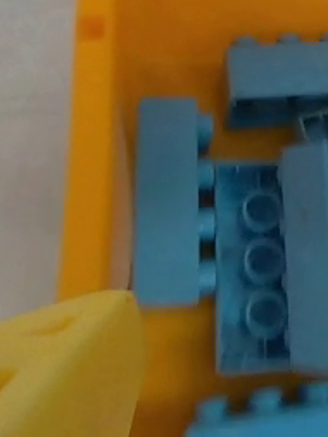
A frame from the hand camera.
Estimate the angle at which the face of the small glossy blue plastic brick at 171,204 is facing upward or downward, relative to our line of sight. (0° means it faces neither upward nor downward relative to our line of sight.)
up by 12 degrees
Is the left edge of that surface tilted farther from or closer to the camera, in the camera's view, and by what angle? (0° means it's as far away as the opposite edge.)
0 degrees
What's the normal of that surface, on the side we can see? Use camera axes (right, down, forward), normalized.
x=-0.01, y=-0.18, z=-0.98
